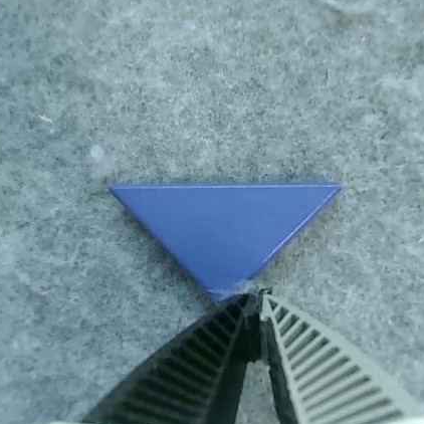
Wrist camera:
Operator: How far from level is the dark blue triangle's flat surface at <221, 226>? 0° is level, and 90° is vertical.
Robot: 1 degree
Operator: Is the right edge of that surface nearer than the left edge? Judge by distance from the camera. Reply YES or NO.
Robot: YES
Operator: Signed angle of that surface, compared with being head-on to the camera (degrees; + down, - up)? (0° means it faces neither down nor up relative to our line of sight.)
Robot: -3
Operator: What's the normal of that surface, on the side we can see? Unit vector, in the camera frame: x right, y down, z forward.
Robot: x=-0.17, y=-0.08, z=-0.98
